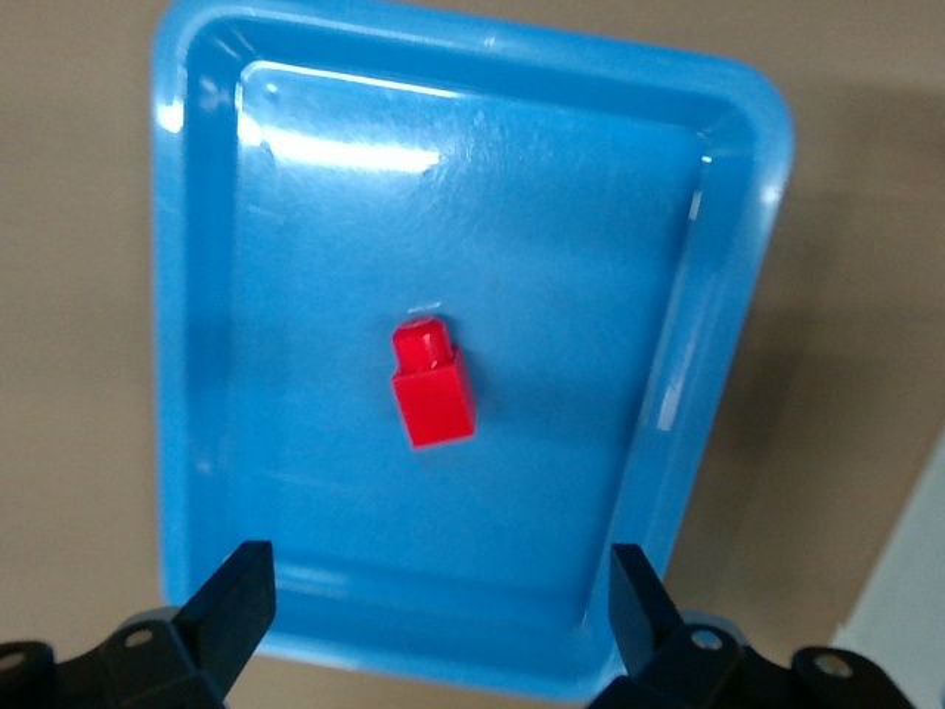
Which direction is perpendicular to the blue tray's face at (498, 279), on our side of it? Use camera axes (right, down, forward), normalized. (-0.03, 0.30, -0.95)
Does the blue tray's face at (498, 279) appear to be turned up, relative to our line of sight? no
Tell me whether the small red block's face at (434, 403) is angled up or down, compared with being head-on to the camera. down
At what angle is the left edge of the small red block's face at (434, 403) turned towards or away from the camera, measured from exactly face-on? 6° away
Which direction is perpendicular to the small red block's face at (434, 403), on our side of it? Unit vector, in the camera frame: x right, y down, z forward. (-0.04, 0.27, -0.96)
